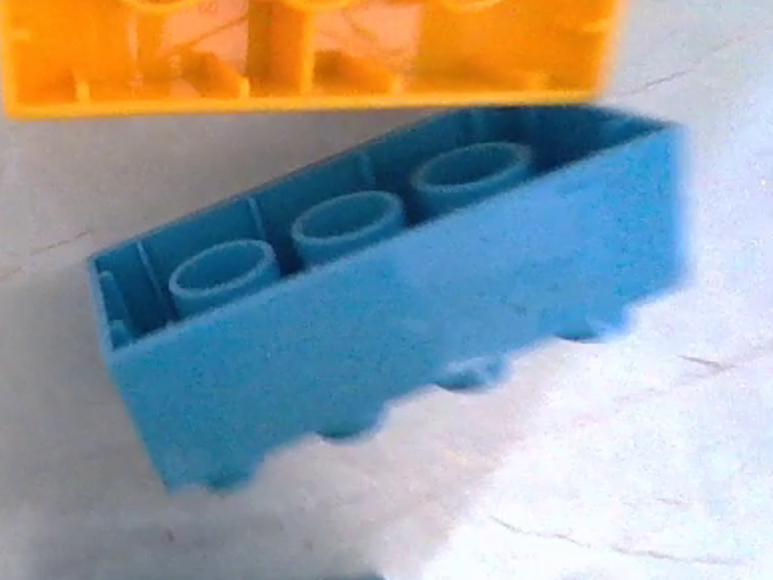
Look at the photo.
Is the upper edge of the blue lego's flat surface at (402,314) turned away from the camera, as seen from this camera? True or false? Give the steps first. Normal (right, down, forward): (0.37, 0.36, -0.85)
Result: False
